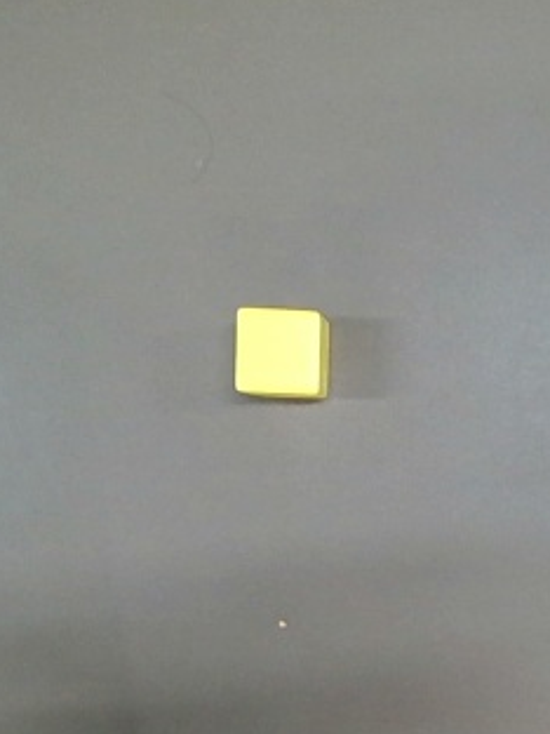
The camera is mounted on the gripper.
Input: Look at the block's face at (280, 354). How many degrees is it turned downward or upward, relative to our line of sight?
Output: 1 degree up
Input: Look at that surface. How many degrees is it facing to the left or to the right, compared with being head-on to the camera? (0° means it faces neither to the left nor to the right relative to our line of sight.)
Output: 12 degrees left
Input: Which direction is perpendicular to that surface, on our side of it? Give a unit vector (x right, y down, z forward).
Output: [-0.21, -0.01, -0.98]
